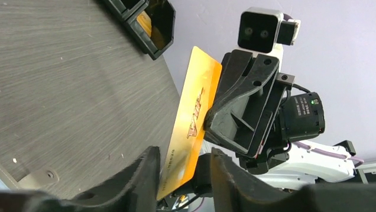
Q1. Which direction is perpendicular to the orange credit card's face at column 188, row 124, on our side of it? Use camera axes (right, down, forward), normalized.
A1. [0.88, 0.25, -0.41]

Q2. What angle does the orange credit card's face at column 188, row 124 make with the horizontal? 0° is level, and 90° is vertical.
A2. 30 deg

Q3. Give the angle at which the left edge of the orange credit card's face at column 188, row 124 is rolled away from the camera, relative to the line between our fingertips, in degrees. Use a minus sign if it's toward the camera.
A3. -61

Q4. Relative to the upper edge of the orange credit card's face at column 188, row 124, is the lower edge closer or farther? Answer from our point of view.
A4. farther

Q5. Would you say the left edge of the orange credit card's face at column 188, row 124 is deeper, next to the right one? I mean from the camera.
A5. no

